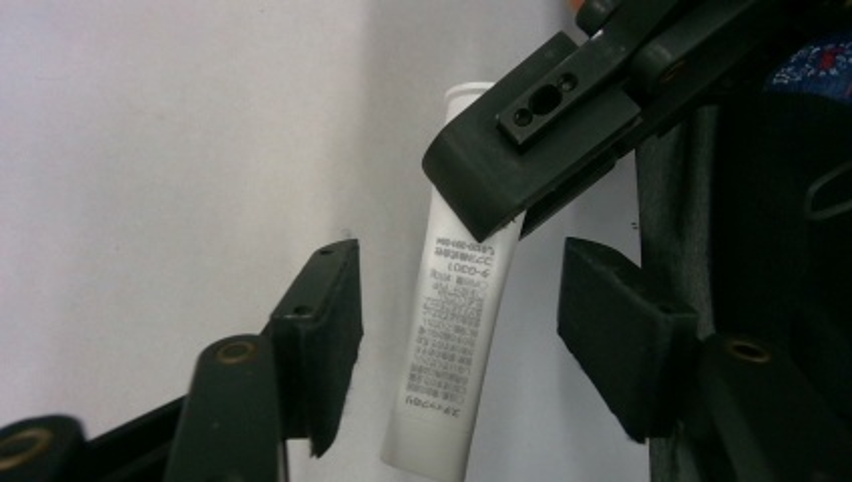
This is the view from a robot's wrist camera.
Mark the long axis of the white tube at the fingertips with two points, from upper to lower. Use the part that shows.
(477, 195) and (422, 475)

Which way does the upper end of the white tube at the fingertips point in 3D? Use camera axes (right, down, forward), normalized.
[0.19, -0.98, 0.02]

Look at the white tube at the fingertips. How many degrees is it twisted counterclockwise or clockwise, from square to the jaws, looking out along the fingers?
12° clockwise

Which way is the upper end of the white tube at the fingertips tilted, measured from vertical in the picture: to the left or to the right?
To the right

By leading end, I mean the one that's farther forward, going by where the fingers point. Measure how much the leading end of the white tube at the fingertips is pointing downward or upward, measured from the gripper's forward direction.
71° upward

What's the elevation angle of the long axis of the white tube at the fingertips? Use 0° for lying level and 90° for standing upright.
11°

